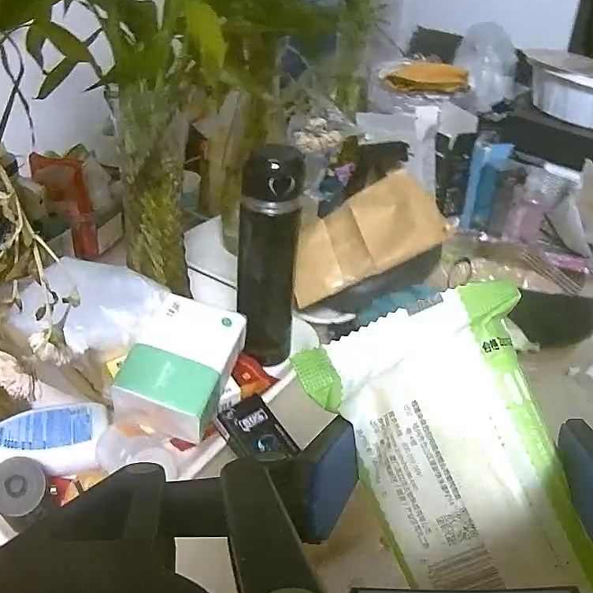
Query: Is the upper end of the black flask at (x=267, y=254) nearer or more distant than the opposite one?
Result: nearer
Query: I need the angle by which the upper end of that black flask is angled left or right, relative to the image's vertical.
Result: right by 3°
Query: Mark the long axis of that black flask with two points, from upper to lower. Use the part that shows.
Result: (x=275, y=144) and (x=263, y=365)
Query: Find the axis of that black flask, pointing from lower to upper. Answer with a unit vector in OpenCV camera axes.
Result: [0.06, -0.84, -0.54]
